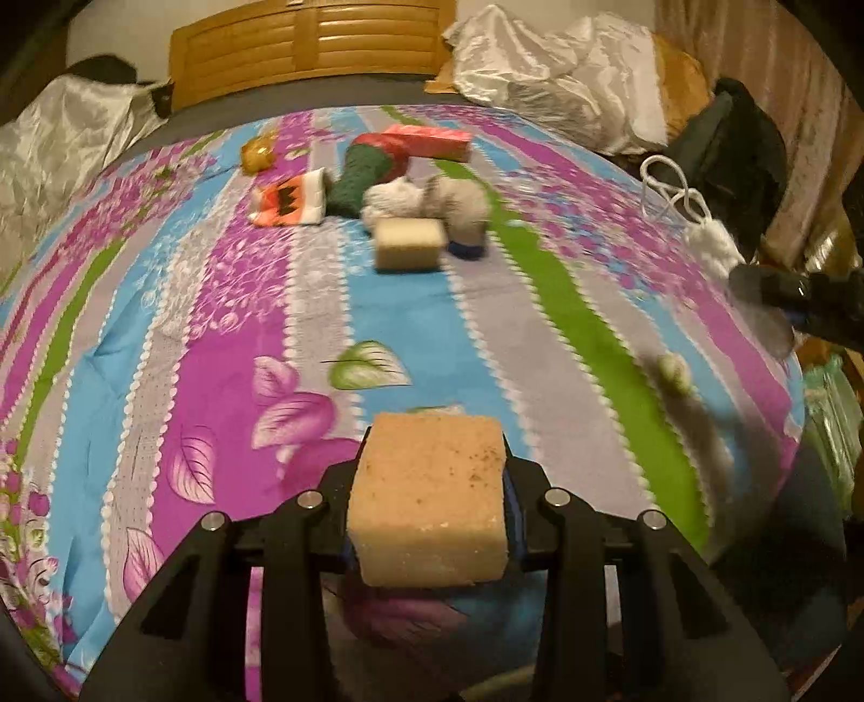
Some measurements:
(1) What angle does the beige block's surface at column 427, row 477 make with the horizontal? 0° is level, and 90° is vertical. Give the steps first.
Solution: Normal (right, down, forward): [0.07, -0.78, -0.63]
Up: [0.09, -0.63, -0.77]
Result: 12°.
